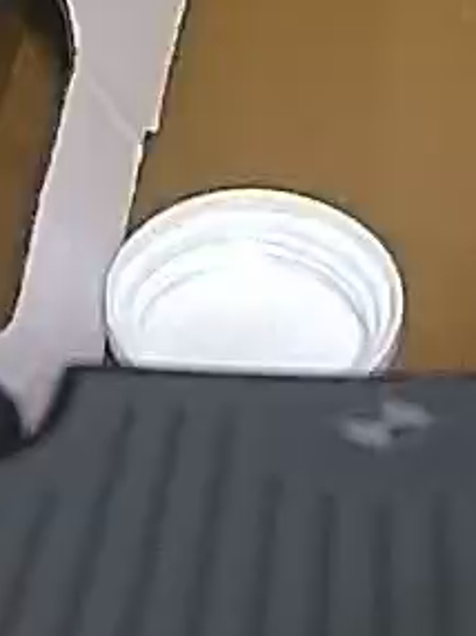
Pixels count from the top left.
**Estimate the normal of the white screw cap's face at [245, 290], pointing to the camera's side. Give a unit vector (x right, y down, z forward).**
(0.02, -0.57, -0.82)

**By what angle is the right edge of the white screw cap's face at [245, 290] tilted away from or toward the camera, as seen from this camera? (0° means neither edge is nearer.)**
away by 2 deg

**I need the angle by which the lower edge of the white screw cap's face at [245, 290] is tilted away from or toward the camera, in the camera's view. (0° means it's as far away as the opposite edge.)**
toward by 36 deg

